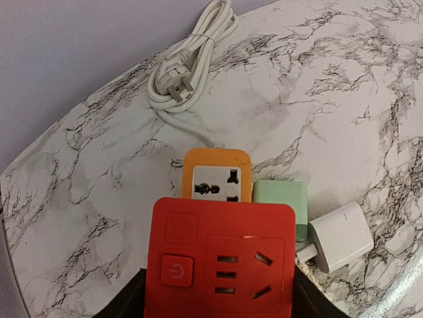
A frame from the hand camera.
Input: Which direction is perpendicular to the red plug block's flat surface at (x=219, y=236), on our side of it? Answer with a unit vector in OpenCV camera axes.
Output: [-0.01, -0.35, -0.94]
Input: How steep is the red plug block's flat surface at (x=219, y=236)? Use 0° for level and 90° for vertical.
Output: 7 degrees
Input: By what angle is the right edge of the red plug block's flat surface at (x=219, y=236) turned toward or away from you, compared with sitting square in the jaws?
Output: away by 1 degree
